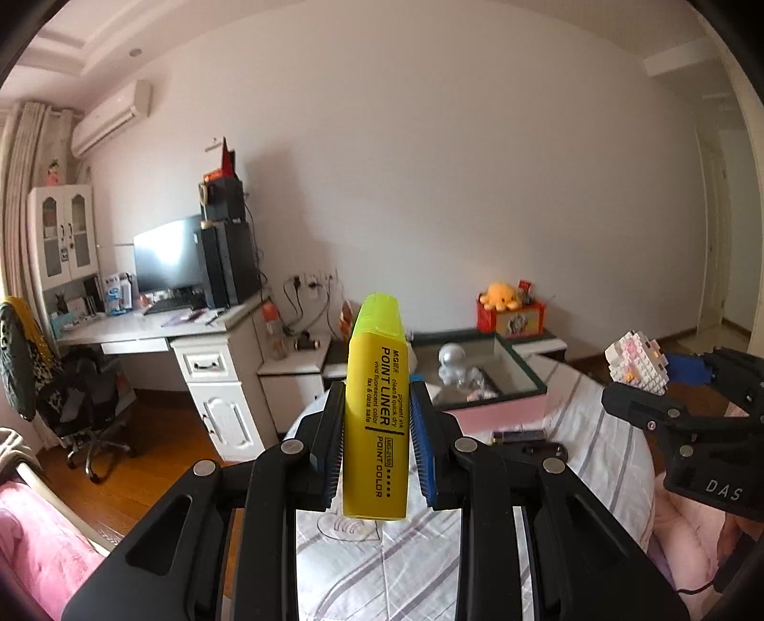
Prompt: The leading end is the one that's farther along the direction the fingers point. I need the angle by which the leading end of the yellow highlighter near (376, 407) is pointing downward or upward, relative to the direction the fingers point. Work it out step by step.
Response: Ends: upper (377, 293); lower (375, 519)
Axis, lower to upper (right, down, forward): x=0.00, y=-0.83, z=0.55
Fingers: x=-0.04, y=-0.25, z=0.97
Result: Up by 42 degrees.

